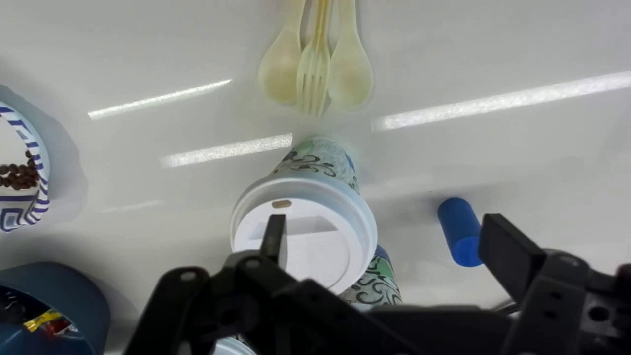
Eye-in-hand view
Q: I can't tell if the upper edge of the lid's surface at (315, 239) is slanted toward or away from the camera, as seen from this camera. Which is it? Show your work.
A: Normal (right, down, forward): [-0.11, 0.49, -0.87]
Result: toward the camera
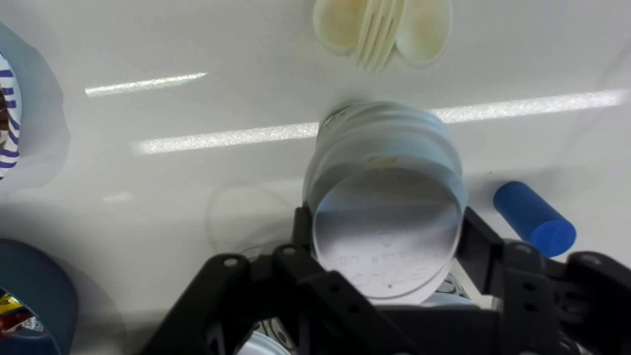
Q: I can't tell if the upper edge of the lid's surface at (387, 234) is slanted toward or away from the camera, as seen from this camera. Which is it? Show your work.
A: Normal (right, down, forward): [-0.01, 0.33, -0.94]
Result: toward the camera
